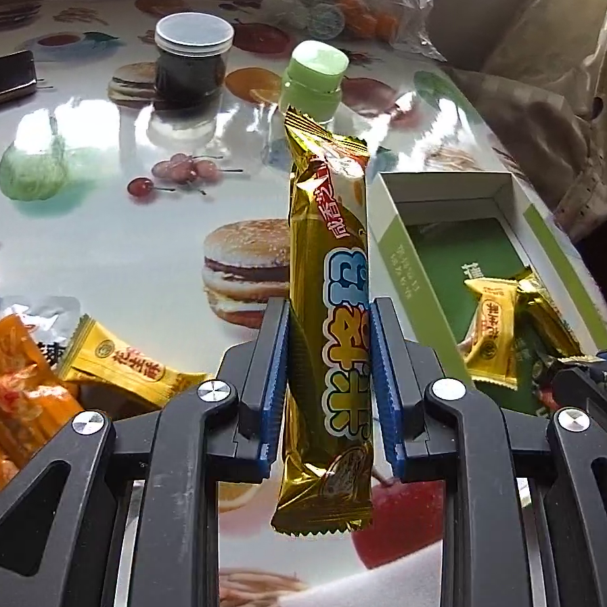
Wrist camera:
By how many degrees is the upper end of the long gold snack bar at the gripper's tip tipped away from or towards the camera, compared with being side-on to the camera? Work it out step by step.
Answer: Ends: upper 323,108; lower 332,534
Axis, lower to upper (right, down, forward): (0.00, -0.97, 0.26)
Result: away by 16 degrees
